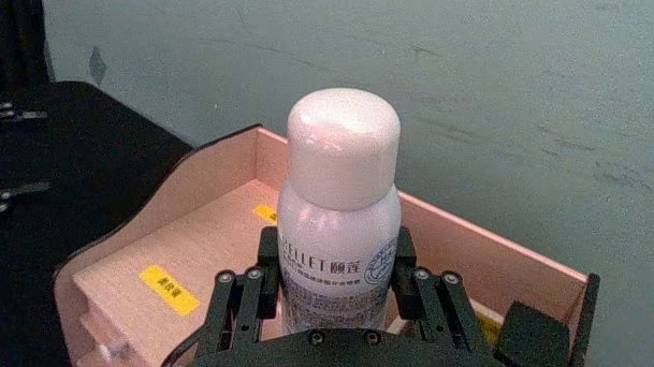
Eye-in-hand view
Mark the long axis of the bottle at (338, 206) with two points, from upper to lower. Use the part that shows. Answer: (347, 88) and (329, 338)
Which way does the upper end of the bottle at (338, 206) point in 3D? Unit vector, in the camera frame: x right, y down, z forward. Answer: x=0.05, y=-0.87, z=-0.49
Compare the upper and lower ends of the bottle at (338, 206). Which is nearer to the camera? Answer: Upper
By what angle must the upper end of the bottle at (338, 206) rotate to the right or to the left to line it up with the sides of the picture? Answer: Turn it left by 4 degrees
